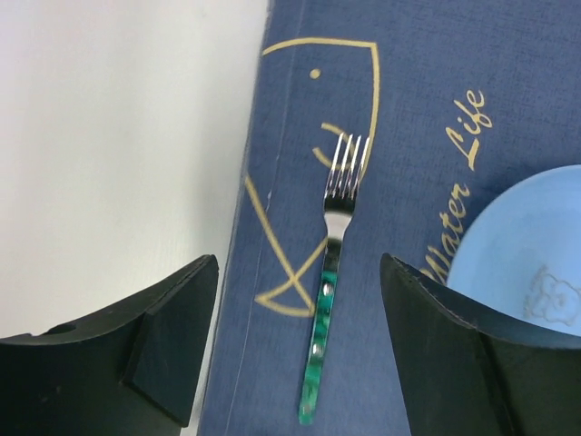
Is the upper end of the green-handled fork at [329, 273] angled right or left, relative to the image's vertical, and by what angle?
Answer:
right by 9 degrees
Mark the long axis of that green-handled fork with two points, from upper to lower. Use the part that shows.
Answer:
[350, 135] and [306, 424]
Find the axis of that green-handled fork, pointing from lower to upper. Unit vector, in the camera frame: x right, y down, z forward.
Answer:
[0.15, -0.99, 0.02]
